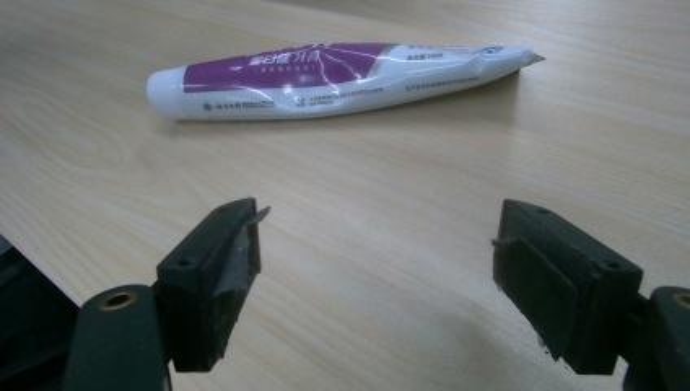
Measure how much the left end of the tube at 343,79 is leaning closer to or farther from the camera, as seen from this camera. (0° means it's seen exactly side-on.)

farther by 16°

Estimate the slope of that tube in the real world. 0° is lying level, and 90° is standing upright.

3°

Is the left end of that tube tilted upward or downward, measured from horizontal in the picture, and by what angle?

down by 6°

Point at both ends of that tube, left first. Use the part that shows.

148,101 and 544,59

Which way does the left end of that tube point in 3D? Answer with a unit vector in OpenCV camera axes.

x=-0.97, y=0.03, z=0.22

